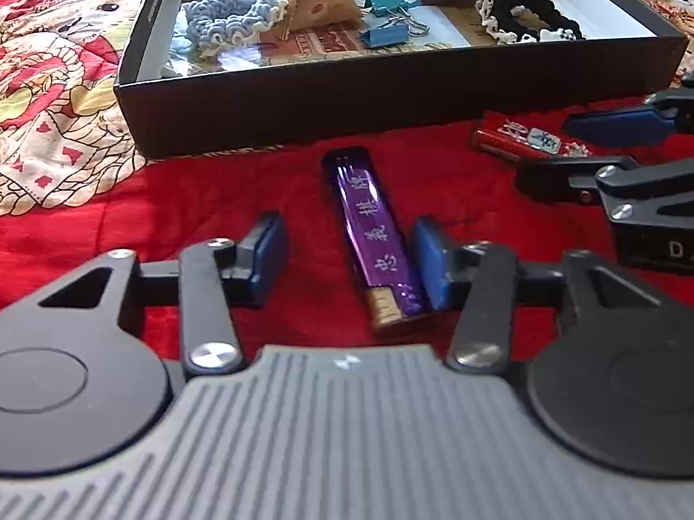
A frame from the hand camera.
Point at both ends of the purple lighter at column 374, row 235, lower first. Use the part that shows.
column 404, row 323 and column 344, row 146
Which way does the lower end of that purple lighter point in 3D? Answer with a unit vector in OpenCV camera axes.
(0.21, 0.79, -0.57)
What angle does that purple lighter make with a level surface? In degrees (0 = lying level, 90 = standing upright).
5°
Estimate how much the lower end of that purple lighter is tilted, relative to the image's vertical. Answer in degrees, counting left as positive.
-19
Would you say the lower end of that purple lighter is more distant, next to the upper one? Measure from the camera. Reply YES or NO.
NO
